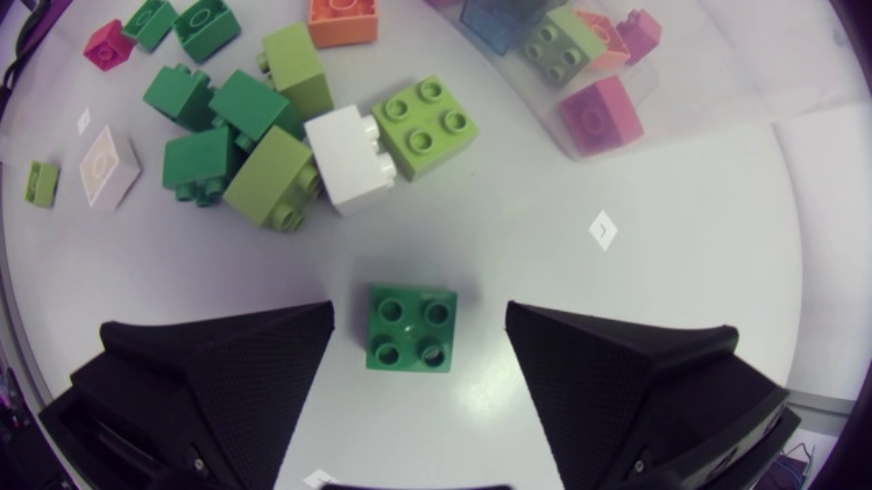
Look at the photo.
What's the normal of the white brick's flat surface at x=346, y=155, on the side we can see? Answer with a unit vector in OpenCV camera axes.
[0.19, -0.03, -0.98]
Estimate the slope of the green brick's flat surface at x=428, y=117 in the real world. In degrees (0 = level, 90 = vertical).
2 degrees
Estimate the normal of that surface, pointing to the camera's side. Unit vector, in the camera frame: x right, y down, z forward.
[0.14, -0.03, -0.99]
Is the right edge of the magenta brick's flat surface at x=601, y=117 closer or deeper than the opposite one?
Closer
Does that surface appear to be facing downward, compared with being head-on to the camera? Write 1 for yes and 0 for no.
1
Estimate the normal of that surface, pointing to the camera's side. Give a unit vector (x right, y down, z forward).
[-0.76, 0.65, -0.05]
